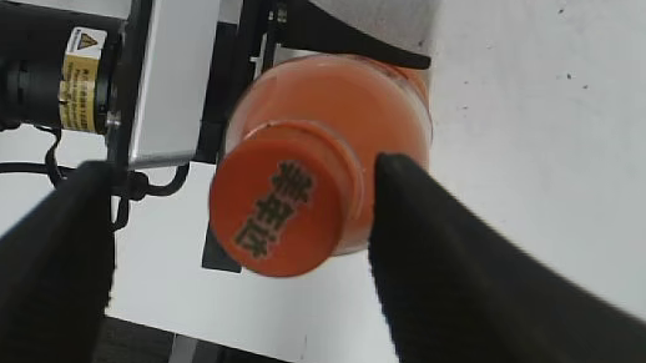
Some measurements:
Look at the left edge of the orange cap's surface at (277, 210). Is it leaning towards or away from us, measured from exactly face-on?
away
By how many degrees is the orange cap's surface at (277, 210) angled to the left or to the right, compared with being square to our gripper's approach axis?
left by 21°
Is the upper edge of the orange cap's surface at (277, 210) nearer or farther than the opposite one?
nearer
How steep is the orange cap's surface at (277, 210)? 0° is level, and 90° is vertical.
6°
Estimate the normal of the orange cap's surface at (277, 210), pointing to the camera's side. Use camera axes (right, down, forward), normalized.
(-0.18, 0.15, -0.97)
